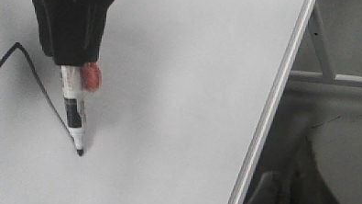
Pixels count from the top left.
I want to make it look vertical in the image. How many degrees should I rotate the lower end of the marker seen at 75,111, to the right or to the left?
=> Turn it 7 degrees left
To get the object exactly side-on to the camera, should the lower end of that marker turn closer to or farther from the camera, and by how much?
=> Turn it 35 degrees closer to the camera
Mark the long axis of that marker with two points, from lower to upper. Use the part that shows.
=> 80,155 and 69,66
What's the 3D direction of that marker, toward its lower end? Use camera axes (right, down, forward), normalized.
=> (-0.02, 0.83, 0.56)
